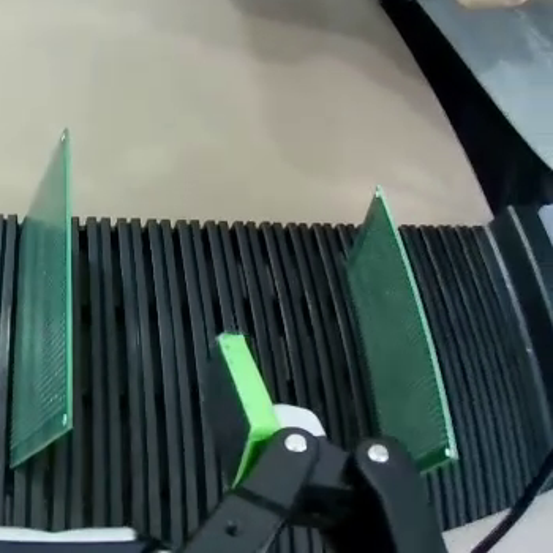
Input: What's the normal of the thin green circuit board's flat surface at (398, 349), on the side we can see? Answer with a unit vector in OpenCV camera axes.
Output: [-0.98, 0.12, -0.18]
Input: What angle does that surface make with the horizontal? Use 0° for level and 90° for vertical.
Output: 75 degrees
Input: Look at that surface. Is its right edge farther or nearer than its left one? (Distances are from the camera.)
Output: nearer
